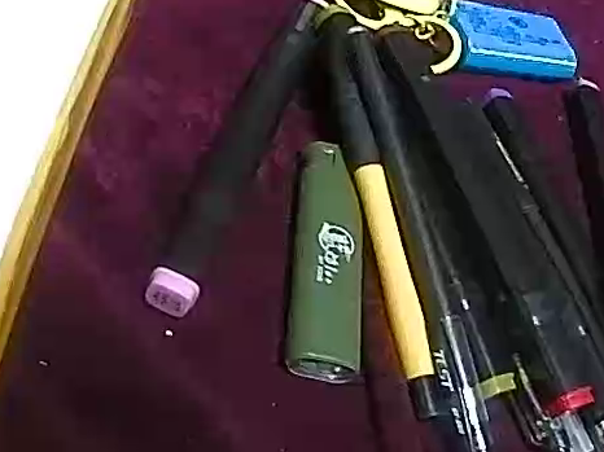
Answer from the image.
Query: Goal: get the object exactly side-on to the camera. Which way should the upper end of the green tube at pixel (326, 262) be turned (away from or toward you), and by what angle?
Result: Turn it 35° toward me
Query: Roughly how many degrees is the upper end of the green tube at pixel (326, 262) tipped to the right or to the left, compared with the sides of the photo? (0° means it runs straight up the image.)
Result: 2° right
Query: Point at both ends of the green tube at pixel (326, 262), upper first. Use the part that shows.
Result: (330, 143) and (322, 382)
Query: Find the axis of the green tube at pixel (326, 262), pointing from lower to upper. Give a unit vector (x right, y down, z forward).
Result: (0.04, -0.80, 0.59)
